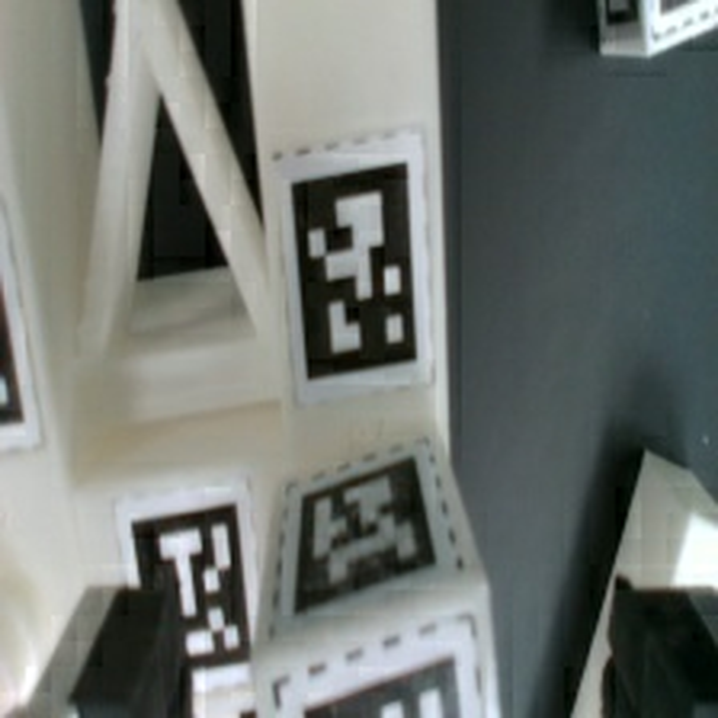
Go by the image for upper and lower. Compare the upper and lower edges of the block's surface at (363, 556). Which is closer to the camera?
Lower
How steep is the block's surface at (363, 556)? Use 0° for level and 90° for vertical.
89 degrees
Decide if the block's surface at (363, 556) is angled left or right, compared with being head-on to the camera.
Left
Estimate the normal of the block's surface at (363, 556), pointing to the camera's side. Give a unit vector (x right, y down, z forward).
[-0.19, -0.93, -0.33]
